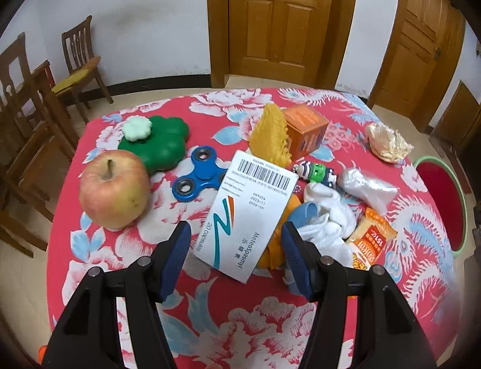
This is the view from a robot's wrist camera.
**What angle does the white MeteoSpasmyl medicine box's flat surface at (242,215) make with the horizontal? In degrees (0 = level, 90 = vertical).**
33°

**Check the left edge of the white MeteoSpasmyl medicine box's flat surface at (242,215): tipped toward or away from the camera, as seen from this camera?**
away

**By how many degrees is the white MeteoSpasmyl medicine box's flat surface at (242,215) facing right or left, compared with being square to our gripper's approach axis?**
20° left

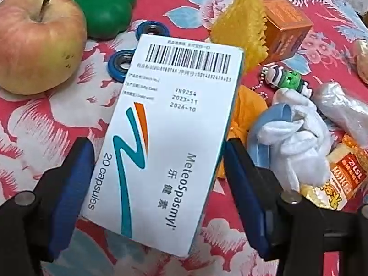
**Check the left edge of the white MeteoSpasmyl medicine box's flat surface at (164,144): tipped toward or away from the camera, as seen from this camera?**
away

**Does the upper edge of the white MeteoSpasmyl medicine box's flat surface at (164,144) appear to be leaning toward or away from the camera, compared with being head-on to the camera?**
away

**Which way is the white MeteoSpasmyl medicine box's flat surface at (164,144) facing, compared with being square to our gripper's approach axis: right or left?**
left

